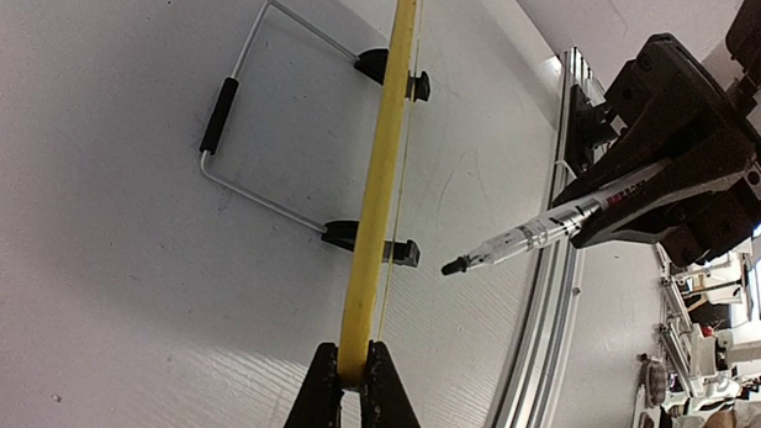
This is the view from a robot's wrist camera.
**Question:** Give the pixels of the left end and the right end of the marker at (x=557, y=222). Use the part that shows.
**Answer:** (x=442, y=273) and (x=668, y=161)

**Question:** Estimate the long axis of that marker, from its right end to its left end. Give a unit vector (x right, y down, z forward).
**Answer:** x=-0.90, y=0.28, z=-0.34

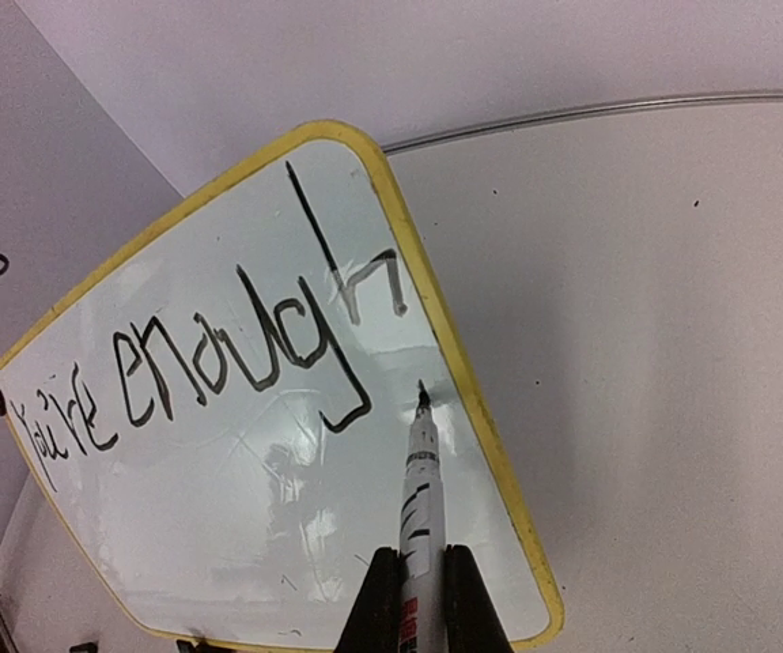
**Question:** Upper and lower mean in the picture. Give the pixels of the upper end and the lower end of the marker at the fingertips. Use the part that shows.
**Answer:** (x=423, y=381) and (x=420, y=652)

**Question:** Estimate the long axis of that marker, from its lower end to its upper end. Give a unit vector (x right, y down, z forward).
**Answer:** x=0.07, y=-0.39, z=0.92

